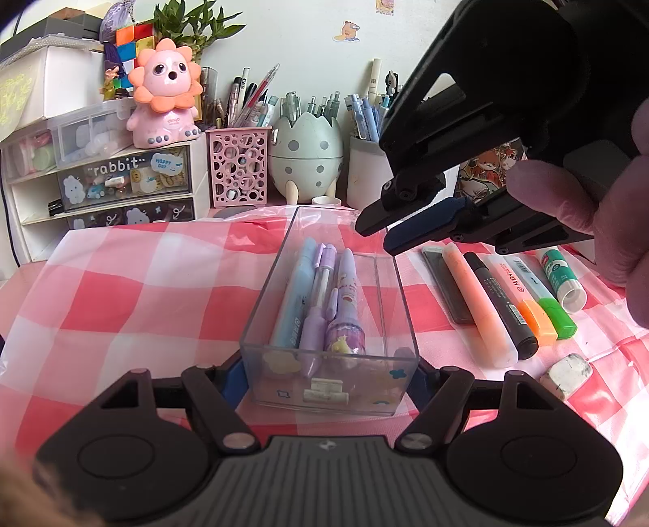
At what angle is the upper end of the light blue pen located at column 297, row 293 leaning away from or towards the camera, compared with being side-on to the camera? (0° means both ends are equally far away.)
away from the camera by 55°
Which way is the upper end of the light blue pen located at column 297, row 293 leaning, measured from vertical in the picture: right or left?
right
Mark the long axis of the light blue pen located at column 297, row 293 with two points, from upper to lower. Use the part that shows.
column 312, row 238 and column 282, row 348
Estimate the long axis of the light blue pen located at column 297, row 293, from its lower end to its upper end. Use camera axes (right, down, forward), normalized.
(0.09, -0.51, 0.85)
